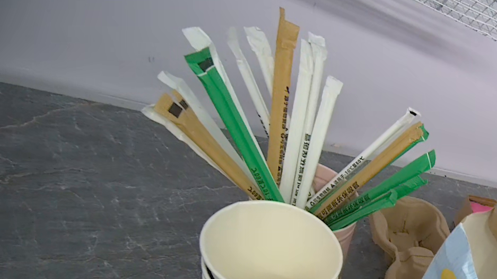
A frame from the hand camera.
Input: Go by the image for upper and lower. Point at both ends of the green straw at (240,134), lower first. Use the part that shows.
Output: (277,203) and (195,49)
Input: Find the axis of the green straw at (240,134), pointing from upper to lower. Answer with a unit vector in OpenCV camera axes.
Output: x=0.32, y=0.79, z=0.52
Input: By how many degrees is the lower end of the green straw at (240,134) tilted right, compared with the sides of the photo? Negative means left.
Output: 28
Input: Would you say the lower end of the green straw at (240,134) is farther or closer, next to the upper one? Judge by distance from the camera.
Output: Farther.
